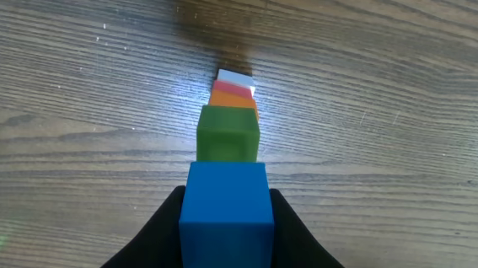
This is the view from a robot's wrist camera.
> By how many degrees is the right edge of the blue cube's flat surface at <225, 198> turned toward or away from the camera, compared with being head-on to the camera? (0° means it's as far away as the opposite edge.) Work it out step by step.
Normal (right, down, forward): [0.05, -0.80, -0.60]
Result: 2 degrees away
